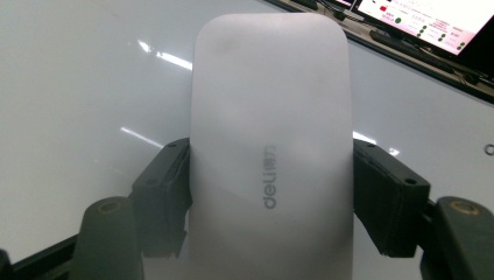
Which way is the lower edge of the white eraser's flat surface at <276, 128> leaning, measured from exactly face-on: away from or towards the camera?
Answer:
towards
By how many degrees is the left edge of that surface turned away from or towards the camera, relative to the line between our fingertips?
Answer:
3 deg away
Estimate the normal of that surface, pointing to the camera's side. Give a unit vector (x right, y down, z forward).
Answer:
[-0.04, -0.14, -0.99]
